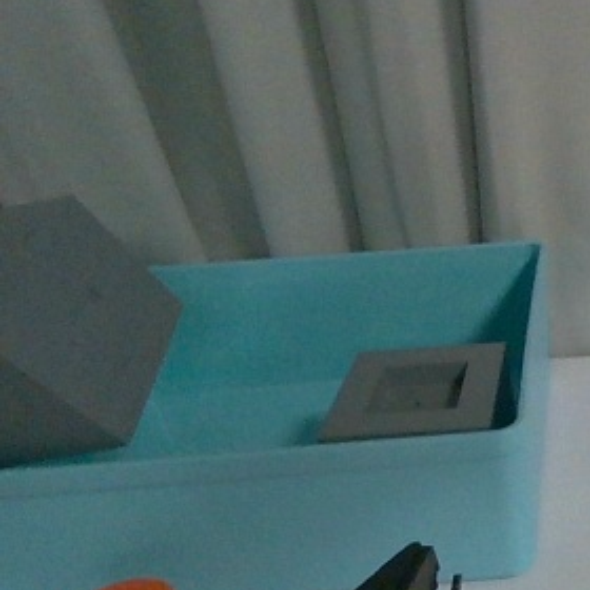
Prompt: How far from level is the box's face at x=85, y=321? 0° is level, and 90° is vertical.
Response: 65 degrees

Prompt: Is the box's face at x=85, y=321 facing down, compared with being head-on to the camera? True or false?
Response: false

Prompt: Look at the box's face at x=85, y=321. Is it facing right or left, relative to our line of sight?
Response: right

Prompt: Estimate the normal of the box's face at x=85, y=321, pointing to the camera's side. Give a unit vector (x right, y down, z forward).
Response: x=0.77, y=-0.48, z=-0.42

